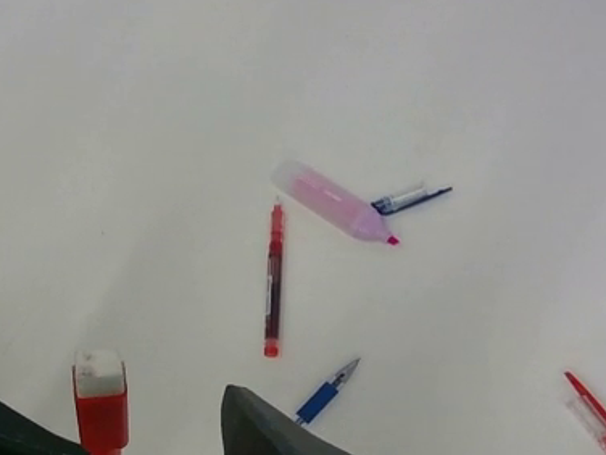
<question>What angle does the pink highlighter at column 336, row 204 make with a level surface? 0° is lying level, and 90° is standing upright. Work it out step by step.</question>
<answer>Ends: right column 396, row 244; left column 278, row 166
Axis, left to right (right, down, forward): [0.73, 0.54, -0.42]
Up: [-0.16, -0.45, -0.88]
Result: 1°</answer>
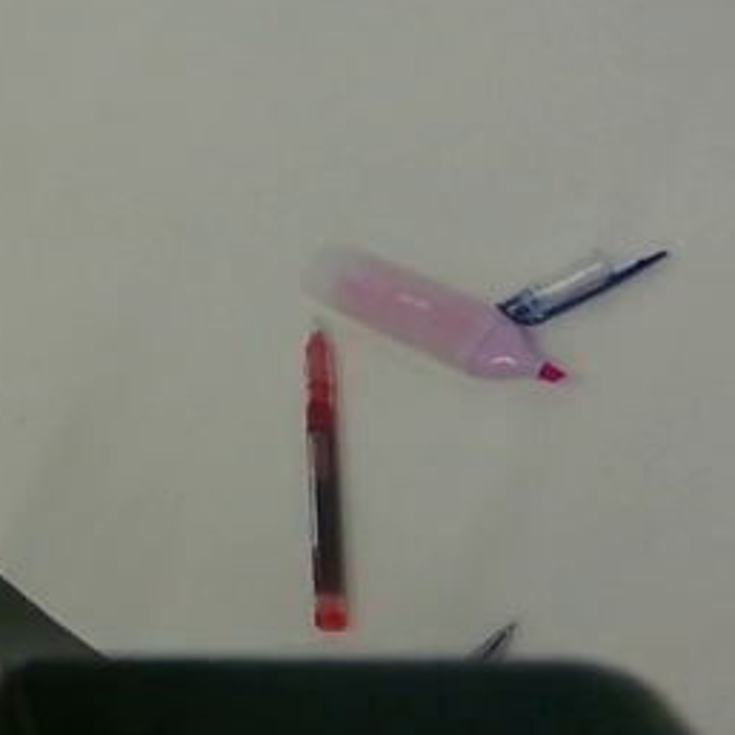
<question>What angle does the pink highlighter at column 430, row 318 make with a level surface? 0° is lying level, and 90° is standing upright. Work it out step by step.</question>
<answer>Ends: right column 563, row 378; left column 310, row 262
Axis, left to right (right, down, forward): [0.72, 0.41, -0.55]
Up: [-0.38, -0.40, -0.83]
Result: 1°</answer>
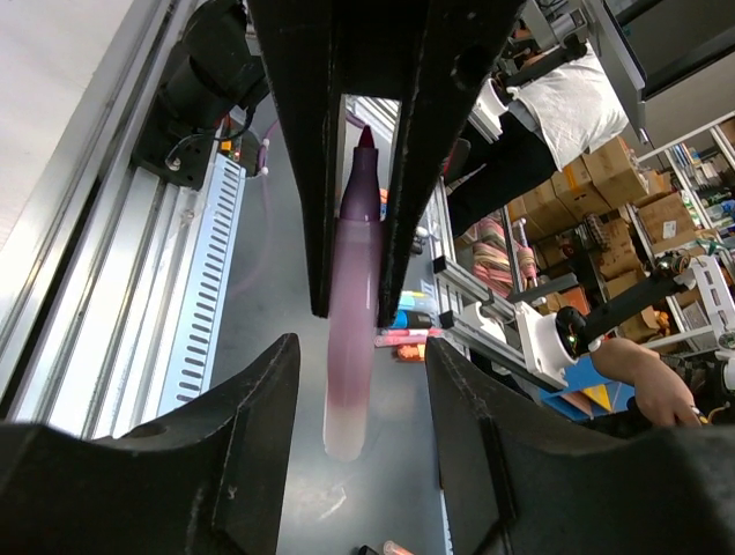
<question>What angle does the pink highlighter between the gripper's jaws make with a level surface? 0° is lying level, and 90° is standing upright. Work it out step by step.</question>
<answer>Ends: upper column 367, row 126; lower column 340, row 460
Axis, lower to upper (right, down, forward): [0.08, -0.97, -0.23]
Up: [0.72, -0.38, -0.58]
Result: 35°</answer>
